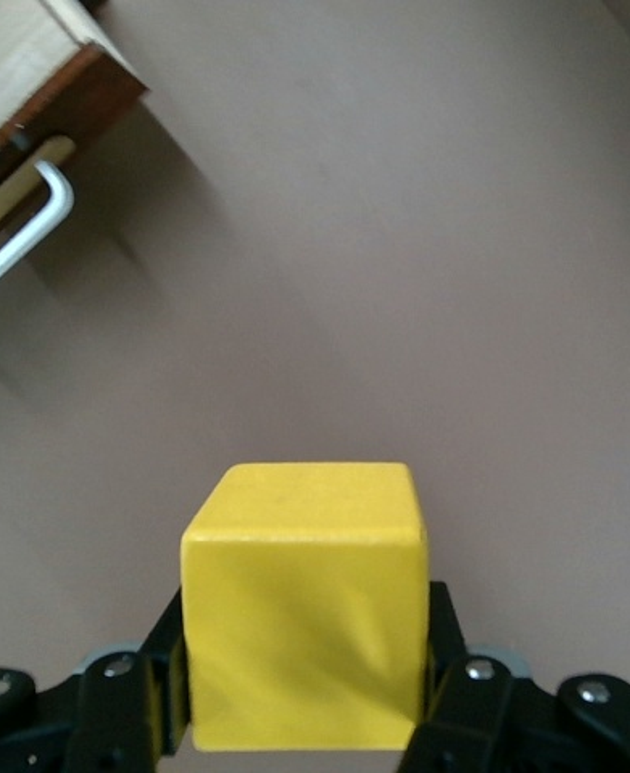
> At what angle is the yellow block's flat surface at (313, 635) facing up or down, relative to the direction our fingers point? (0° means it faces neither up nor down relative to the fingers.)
2 degrees down
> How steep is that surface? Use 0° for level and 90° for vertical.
5 degrees
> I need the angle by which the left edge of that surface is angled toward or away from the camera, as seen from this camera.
4 degrees away
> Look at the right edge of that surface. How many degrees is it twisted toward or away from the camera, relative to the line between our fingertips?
0 degrees
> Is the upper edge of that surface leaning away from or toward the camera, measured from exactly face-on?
toward
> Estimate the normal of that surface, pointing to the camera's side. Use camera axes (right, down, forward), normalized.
(-0.07, 0.15, -0.99)
